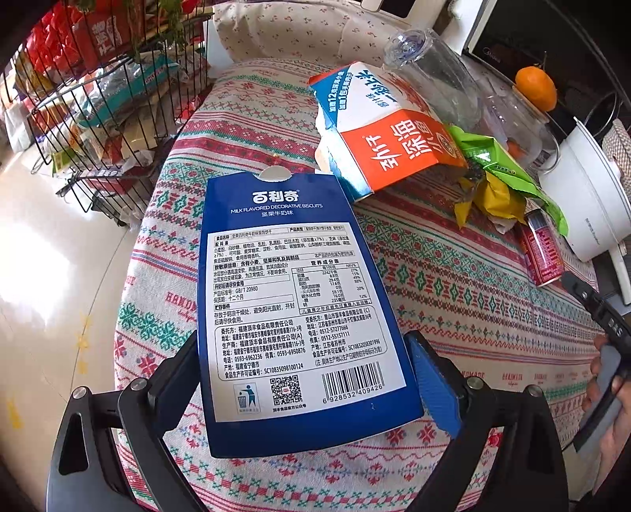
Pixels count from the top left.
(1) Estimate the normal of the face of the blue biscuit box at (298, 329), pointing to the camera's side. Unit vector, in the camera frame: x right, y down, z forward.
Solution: [0.14, -0.56, -0.82]
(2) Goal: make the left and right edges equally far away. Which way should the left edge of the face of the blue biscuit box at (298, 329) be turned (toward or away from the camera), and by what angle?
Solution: Turn it away from the camera by 5 degrees.
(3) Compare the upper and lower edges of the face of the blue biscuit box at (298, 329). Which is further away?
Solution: Upper.
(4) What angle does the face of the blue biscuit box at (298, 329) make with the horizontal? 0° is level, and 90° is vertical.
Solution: 10 degrees.
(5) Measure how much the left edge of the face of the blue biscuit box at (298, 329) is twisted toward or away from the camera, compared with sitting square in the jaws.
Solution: Toward by 6 degrees.
